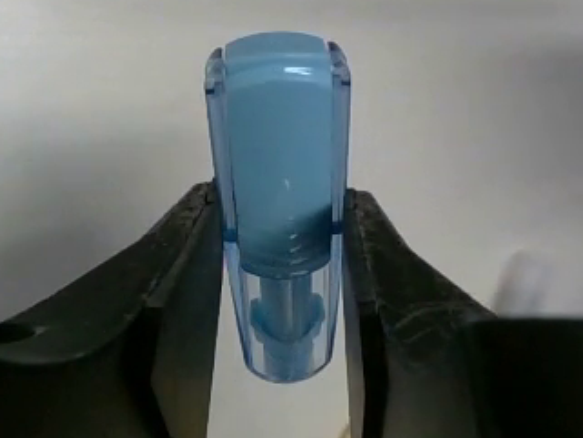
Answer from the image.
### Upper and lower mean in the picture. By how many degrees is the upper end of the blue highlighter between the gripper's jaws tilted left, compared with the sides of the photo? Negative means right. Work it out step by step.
Ends: upper <274, 33>; lower <290, 382>
Result: 3

